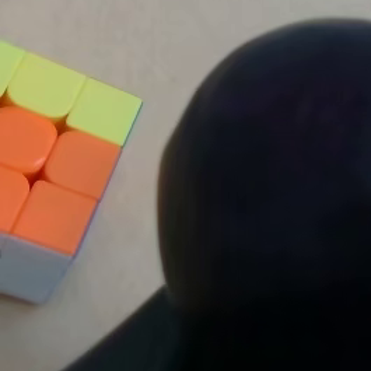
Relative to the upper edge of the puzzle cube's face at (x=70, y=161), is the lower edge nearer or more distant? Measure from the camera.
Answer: nearer
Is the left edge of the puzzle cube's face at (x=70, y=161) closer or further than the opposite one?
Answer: closer
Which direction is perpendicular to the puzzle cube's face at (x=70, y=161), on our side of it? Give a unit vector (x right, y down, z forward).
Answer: x=0.26, y=-0.35, z=-0.90
